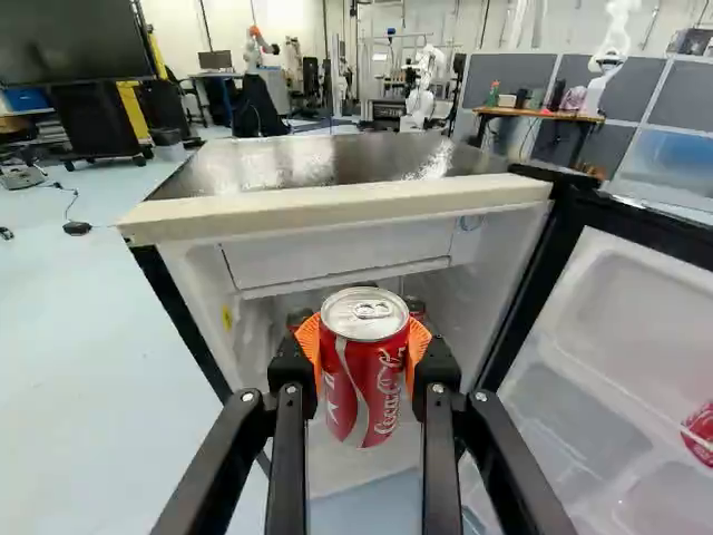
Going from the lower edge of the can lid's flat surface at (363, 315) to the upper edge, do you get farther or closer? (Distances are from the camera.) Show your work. Normal (right, down, forward): [0.03, -0.82, -0.57]
Result: farther
